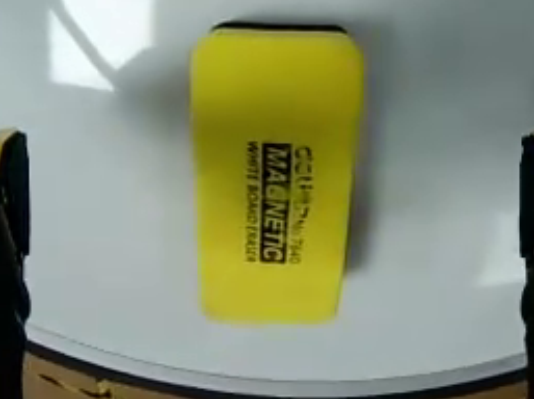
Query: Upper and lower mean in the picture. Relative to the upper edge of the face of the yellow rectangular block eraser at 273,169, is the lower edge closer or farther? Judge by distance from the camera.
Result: Farther.
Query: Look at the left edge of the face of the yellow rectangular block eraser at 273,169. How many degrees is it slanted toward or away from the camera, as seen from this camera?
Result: Away by 4°.
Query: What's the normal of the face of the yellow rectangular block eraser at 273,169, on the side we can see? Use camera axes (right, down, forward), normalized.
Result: [-0.07, 0.49, -0.87]
